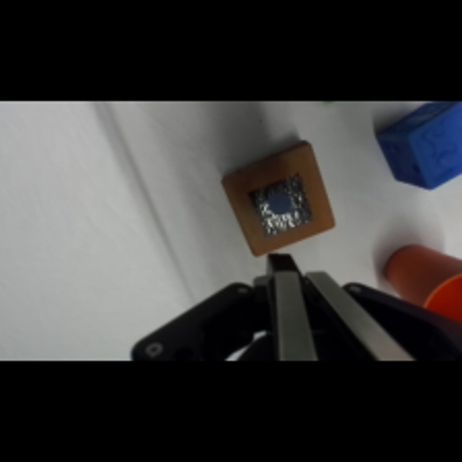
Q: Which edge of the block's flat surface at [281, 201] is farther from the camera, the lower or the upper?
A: the lower edge
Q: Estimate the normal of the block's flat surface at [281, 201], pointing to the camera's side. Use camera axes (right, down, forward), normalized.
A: x=0.00, y=0.32, z=-0.95
